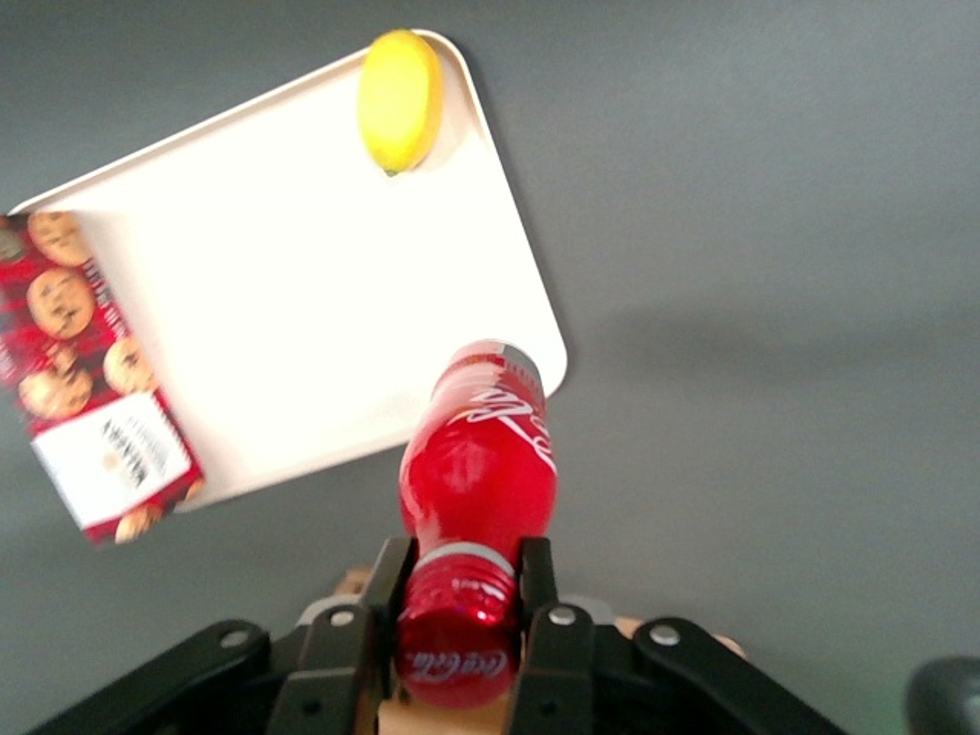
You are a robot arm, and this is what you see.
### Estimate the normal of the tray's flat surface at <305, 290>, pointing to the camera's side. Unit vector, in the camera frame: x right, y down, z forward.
x=-0.12, y=0.28, z=-0.95

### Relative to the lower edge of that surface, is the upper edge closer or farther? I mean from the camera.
Closer.

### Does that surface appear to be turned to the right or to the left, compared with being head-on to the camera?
To the left.

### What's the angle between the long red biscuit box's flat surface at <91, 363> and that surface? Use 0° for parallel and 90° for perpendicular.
81 degrees.

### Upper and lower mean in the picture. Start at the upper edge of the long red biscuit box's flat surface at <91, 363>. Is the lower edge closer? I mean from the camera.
Yes.

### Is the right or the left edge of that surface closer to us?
The left edge.

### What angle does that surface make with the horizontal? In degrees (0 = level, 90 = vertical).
81 degrees.

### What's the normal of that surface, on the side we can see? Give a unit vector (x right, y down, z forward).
x=0.90, y=-0.26, z=-0.35

